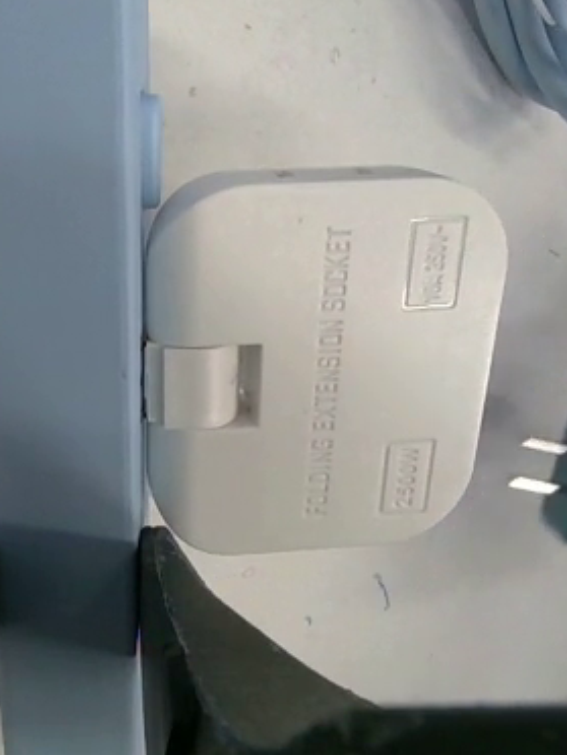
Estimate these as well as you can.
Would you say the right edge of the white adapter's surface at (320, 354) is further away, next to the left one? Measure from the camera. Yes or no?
Yes
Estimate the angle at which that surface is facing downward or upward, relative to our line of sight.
22 deg downward
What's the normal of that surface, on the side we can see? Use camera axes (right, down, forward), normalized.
(0.22, 0.39, -0.89)
